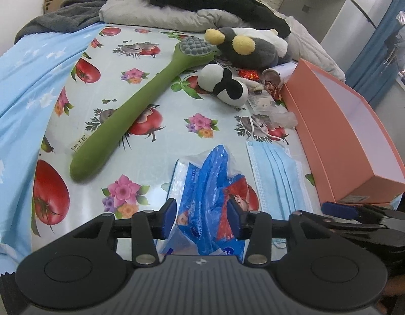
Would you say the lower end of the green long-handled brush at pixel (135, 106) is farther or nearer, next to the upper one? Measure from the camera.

nearer

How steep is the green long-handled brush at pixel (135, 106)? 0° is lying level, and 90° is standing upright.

0 degrees

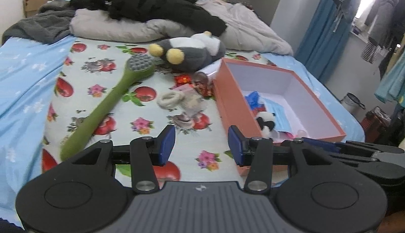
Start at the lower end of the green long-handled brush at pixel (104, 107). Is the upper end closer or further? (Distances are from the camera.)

further

